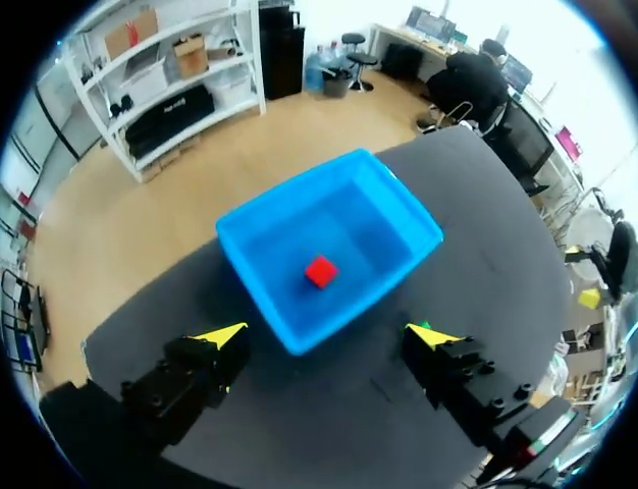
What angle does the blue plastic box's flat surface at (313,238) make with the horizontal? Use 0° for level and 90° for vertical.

2°.

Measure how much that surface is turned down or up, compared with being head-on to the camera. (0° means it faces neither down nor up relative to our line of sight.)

21° up.

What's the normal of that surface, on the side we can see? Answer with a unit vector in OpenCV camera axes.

(0.08, -0.34, -0.94)

